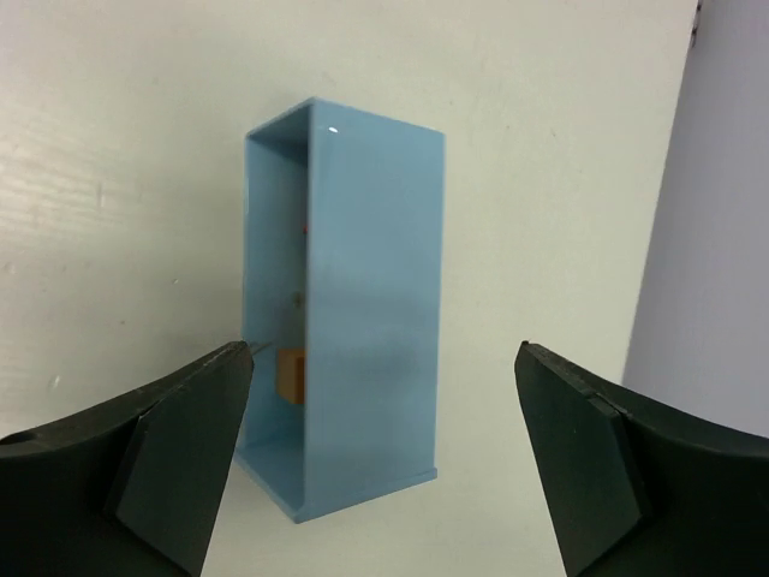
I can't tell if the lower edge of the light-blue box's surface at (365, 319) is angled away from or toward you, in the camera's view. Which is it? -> away
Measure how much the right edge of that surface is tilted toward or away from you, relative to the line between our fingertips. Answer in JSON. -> {"direction": "away", "degrees": 38}
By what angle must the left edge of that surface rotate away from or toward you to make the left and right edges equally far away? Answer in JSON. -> {"turn": "away", "degrees": 35}
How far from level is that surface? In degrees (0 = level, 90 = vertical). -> 3°
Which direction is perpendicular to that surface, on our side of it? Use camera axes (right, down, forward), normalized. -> x=0.60, y=0.07, z=-0.79
